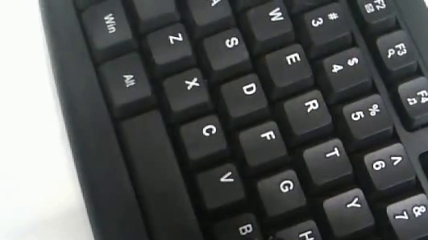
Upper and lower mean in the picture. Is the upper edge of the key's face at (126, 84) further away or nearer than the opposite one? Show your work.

Normal (right, down, forward): x=-0.18, y=-0.28, z=-0.94
Result: further away

